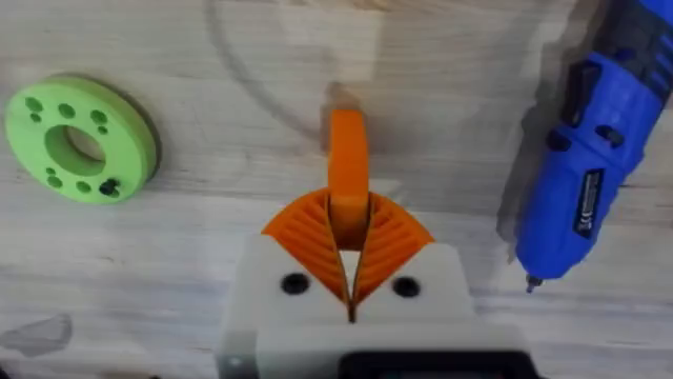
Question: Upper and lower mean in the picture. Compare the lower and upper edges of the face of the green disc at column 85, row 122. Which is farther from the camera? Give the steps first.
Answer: Normal (right, down, forward): [-0.05, 0.57, -0.82]
Result: lower

